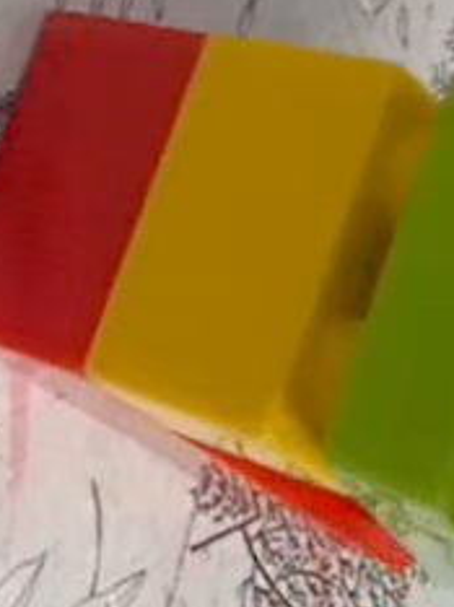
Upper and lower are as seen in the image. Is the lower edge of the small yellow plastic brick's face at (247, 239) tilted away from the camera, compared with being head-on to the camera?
Nope.

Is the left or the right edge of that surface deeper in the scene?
The left edge.

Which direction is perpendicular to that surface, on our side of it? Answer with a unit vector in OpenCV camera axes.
(-0.41, -0.35, -0.84)

